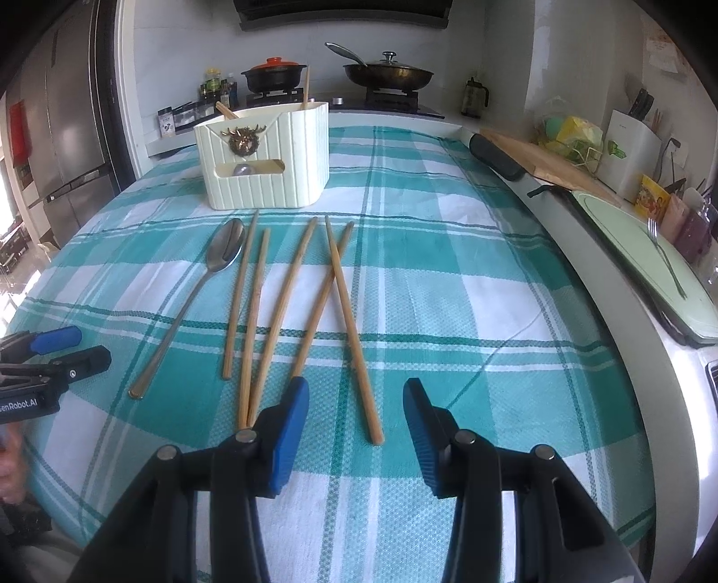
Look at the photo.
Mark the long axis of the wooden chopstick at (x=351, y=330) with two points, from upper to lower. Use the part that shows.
(x=325, y=216) and (x=378, y=445)

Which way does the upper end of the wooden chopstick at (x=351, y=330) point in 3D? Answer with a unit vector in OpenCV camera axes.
(-0.20, -0.71, 0.67)

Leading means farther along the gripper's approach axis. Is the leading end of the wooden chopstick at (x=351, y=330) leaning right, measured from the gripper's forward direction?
no

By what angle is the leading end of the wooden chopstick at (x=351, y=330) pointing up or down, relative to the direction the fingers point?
35° up

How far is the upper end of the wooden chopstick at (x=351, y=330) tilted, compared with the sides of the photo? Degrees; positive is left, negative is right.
13

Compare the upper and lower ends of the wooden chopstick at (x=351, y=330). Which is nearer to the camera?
lower

